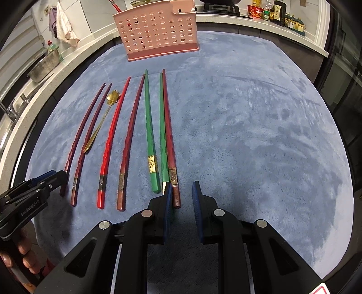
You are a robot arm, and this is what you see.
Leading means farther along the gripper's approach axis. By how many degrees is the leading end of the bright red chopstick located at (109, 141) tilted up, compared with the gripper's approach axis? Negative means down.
48

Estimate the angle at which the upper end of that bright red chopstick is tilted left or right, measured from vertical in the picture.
12° right

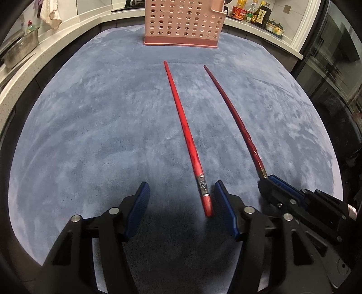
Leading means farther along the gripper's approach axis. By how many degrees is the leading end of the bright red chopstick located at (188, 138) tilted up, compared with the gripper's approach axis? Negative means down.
49

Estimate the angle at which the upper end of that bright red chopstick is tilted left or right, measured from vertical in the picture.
16° left

